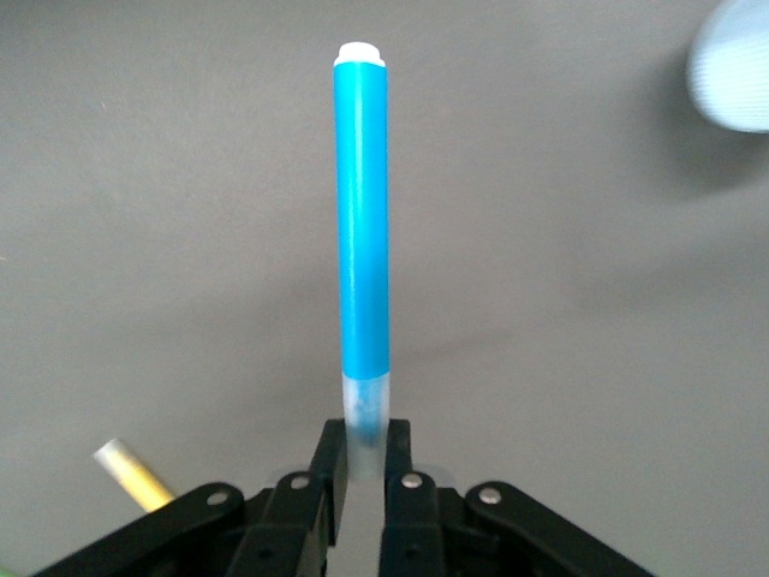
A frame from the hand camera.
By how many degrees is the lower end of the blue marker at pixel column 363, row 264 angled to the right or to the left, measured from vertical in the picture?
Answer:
1° right
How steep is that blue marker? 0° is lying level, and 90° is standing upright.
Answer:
2°
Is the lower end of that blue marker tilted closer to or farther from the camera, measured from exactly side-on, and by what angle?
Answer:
17° farther
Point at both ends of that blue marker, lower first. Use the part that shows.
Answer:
column 366, row 475 and column 360, row 42
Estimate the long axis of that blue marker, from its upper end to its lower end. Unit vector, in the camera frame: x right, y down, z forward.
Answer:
(0.00, 0.96, 0.29)
